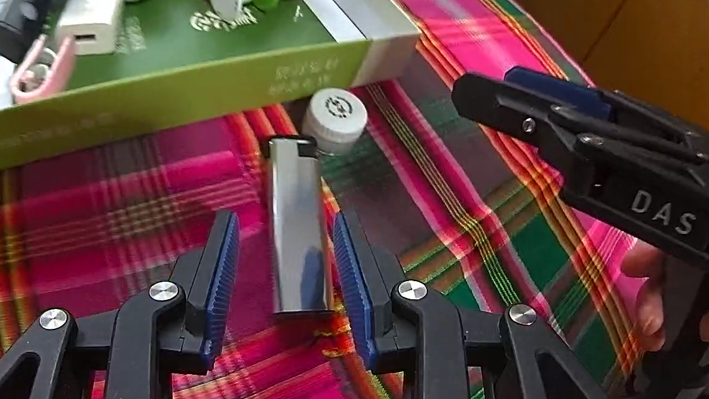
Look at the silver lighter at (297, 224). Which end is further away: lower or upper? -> Upper
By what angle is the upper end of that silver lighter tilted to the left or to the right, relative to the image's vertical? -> Left by 5°
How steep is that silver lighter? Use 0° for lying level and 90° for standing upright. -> 0°
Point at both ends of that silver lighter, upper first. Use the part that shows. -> (289, 135) and (305, 313)
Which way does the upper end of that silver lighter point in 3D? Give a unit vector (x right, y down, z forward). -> (-0.16, -0.89, 0.42)
